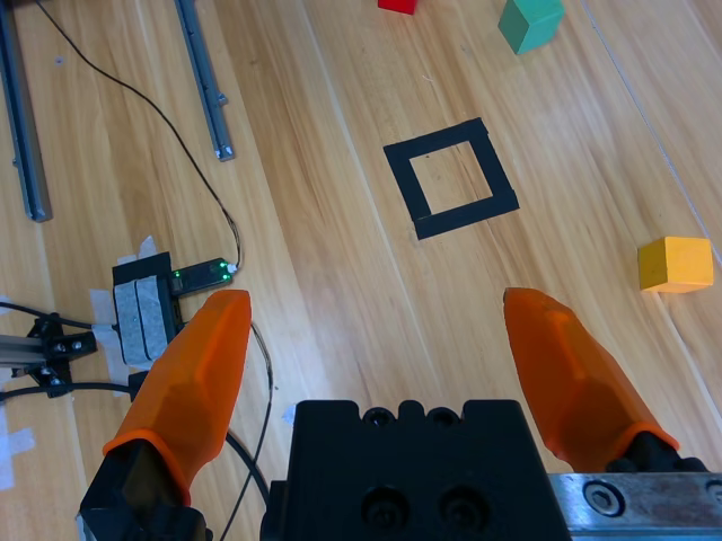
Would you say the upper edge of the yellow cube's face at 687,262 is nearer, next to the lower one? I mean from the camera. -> No
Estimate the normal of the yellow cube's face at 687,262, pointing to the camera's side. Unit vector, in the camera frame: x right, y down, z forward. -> x=-0.02, y=-0.20, z=-0.98
